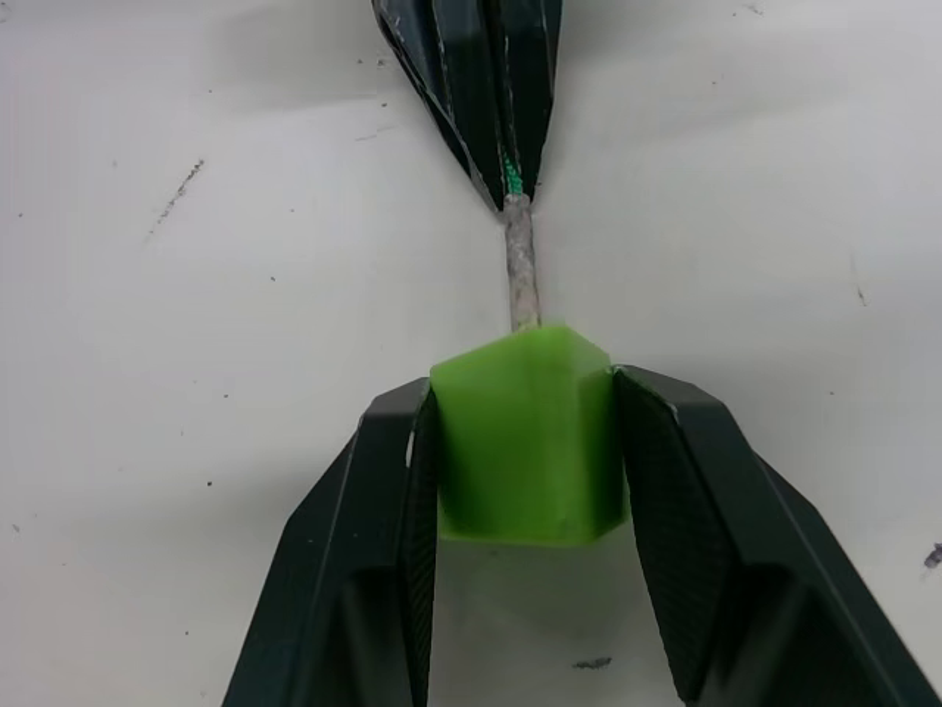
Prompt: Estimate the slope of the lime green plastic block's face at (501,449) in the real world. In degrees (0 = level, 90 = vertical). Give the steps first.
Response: Normal (right, down, forward): (-0.65, -0.05, -0.75)
Up: (-0.01, -0.26, -0.97)
Result: 42°

